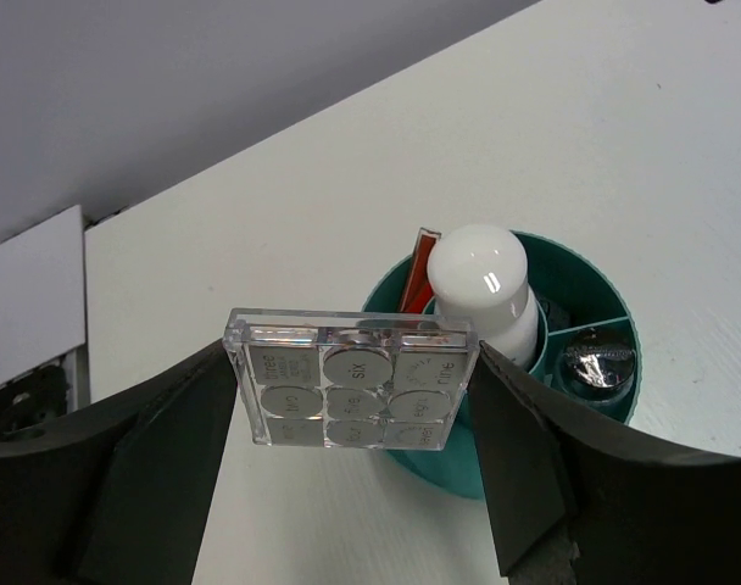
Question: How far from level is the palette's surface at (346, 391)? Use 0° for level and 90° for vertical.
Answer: 73 degrees

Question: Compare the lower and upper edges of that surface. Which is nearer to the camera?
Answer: the upper edge

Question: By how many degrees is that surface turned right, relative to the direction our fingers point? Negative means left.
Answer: 0

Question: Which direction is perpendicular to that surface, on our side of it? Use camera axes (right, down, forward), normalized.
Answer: x=0.00, y=0.69, z=-0.72

